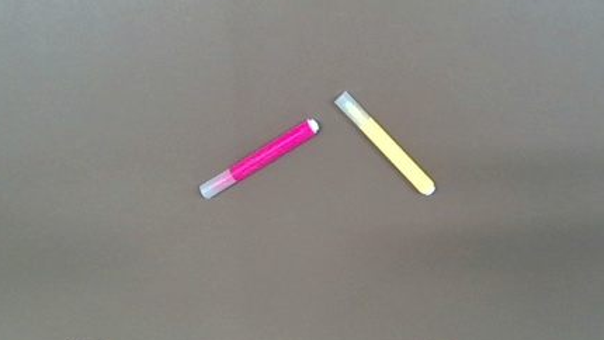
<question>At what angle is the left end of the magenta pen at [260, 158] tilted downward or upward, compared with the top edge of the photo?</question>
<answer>downward by 31 deg</answer>
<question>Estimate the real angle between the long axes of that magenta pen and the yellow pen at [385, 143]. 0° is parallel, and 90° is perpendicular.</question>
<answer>78 deg</answer>
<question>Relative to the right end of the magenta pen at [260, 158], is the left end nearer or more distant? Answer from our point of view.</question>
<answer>more distant</answer>
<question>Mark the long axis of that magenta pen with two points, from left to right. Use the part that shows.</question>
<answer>[201, 193] and [317, 123]</answer>
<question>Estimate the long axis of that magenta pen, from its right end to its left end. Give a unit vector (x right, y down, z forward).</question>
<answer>x=-0.85, y=0.51, z=0.16</answer>
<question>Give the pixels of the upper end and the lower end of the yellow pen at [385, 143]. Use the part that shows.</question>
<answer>[339, 95] and [432, 193]</answer>
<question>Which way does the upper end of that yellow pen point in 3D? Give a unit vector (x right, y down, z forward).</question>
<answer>x=-0.70, y=-0.70, z=-0.15</answer>
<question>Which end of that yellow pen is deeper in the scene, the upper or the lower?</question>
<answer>the lower end</answer>
